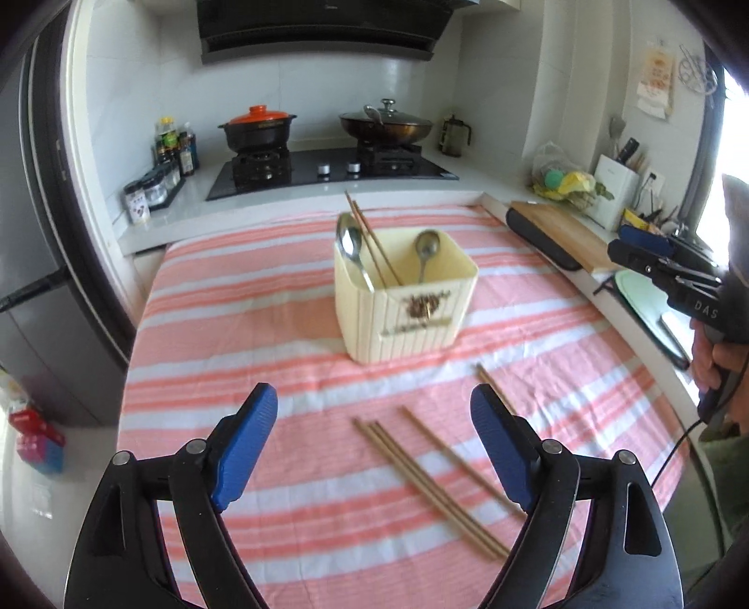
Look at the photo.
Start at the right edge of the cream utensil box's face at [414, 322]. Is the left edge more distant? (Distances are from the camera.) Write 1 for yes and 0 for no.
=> 0
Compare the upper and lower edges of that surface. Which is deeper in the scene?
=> The lower edge
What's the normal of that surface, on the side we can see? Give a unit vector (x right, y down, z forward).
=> [0.28, 0.66, -0.70]
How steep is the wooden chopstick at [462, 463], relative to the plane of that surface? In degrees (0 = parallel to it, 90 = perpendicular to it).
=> 64°
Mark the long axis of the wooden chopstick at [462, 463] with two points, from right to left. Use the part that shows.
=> [524, 516] and [401, 407]
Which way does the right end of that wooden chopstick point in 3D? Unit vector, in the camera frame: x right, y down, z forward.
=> [0.66, 0.54, -0.52]
